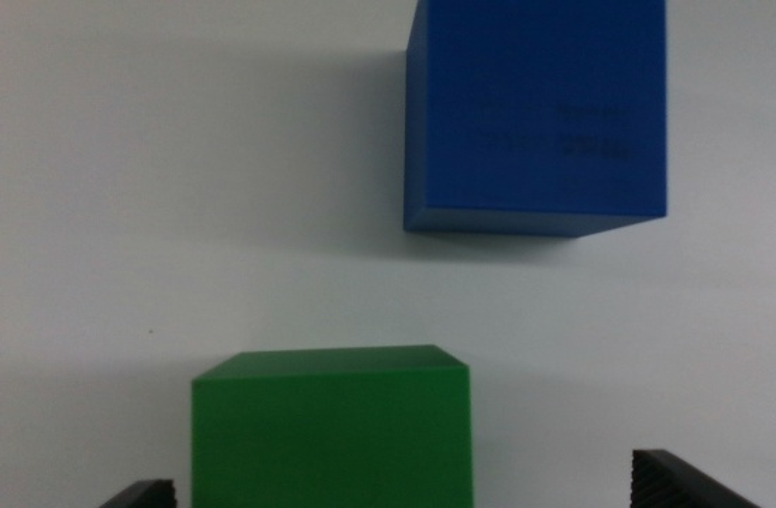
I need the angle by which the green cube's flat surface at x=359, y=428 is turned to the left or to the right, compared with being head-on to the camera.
to the left by 5°
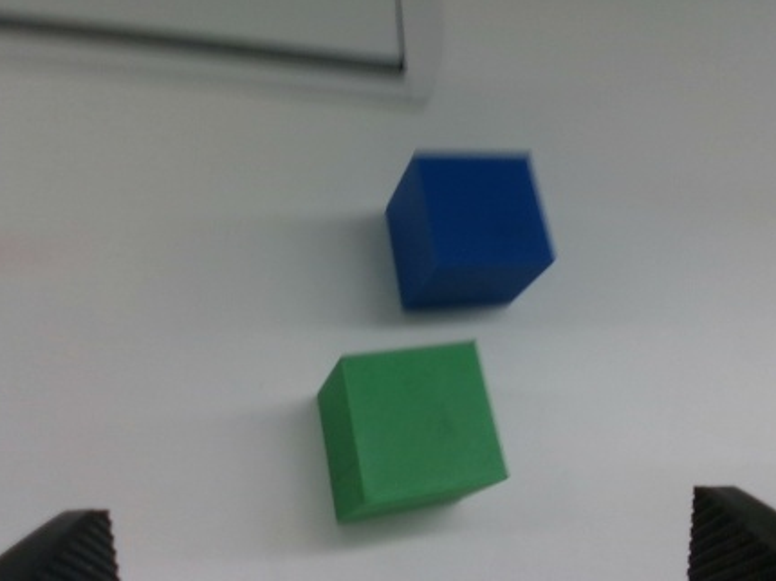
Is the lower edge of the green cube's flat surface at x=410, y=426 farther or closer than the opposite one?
closer
